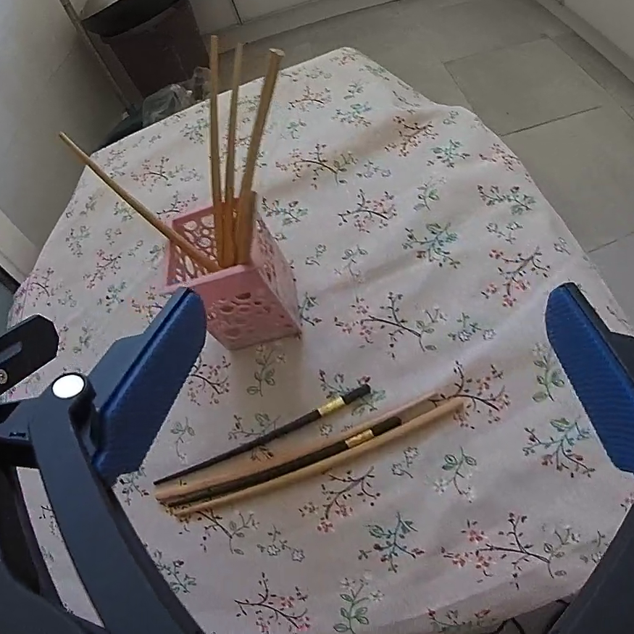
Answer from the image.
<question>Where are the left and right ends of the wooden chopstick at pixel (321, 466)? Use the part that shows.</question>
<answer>(171, 514) and (464, 398)</answer>
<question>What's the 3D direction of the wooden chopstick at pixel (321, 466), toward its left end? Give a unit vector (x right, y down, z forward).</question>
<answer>x=-0.90, y=0.43, z=0.09</answer>
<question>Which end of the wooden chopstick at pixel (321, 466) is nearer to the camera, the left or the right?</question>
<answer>right</answer>
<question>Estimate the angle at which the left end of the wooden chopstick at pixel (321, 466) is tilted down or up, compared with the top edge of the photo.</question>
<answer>down by 22 deg</answer>
